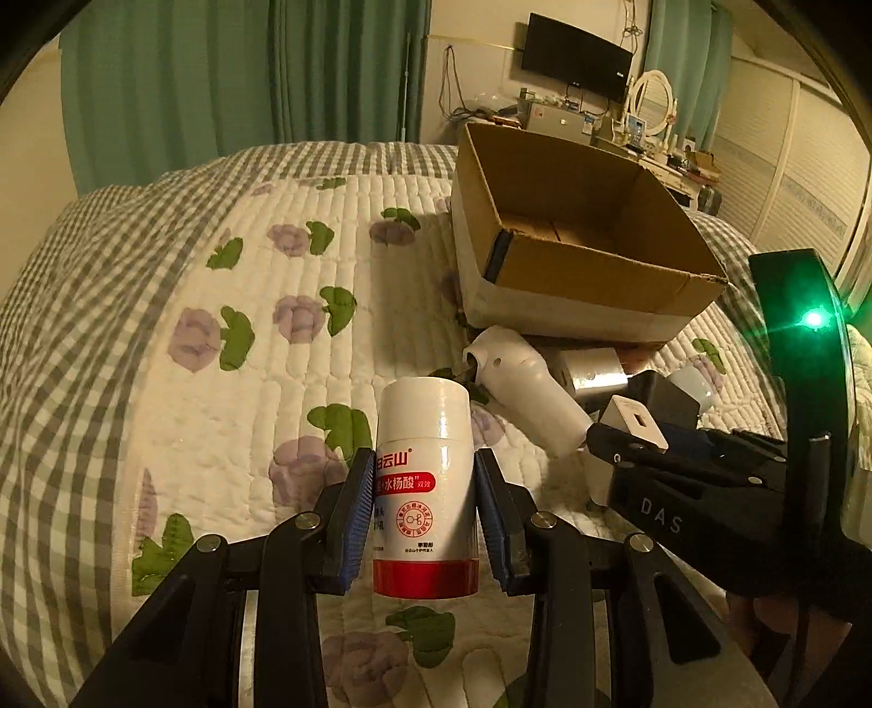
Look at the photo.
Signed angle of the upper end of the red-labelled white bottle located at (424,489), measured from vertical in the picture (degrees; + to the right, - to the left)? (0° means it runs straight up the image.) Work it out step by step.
Ends: upper (420,377); lower (428,599)
Result: -2

